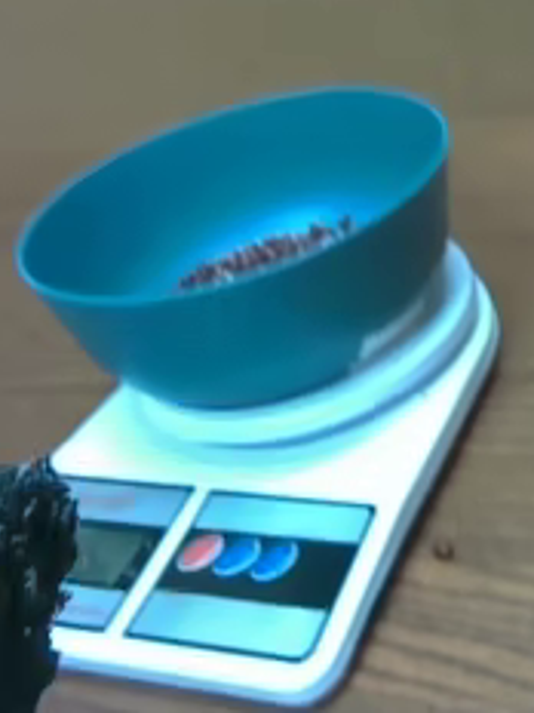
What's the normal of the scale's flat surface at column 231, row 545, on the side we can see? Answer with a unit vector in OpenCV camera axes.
(-0.35, -0.72, -0.60)
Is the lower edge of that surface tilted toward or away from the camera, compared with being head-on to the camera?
Toward
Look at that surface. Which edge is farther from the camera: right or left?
Left
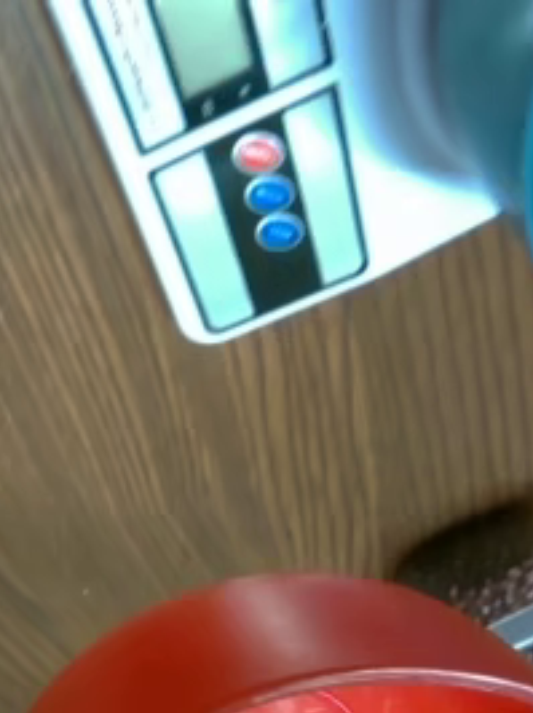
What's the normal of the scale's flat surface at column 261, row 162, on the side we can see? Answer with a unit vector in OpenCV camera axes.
(0.32, 0.62, -0.71)
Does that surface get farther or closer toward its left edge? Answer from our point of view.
Closer
